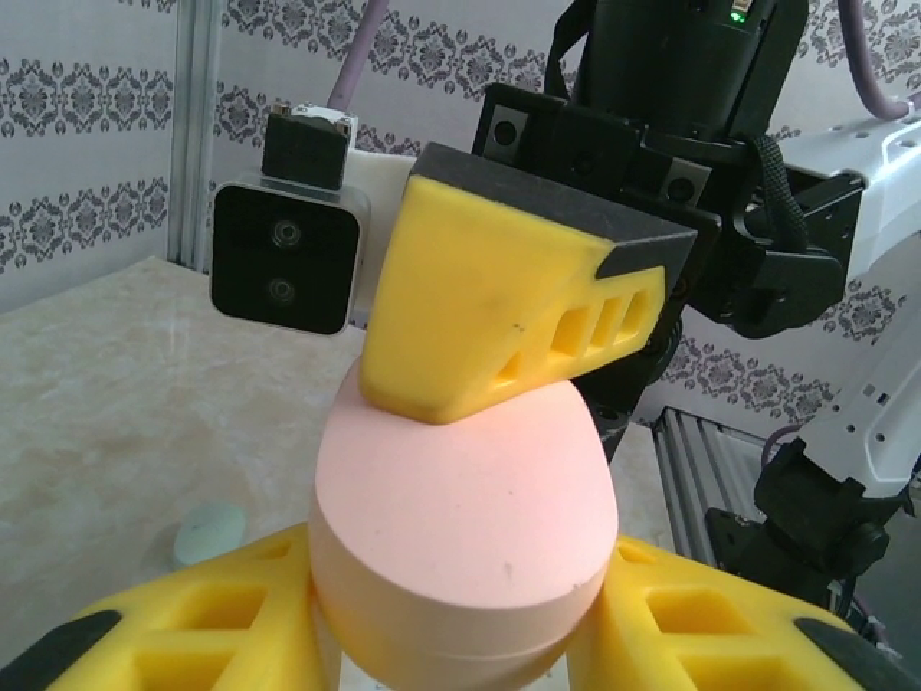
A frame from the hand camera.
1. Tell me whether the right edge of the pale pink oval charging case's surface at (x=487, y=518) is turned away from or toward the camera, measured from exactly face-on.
away
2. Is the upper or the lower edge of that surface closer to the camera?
lower
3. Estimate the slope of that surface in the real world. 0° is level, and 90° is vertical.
11°
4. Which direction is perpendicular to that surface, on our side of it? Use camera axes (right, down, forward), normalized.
[0.16, -0.79, -0.59]
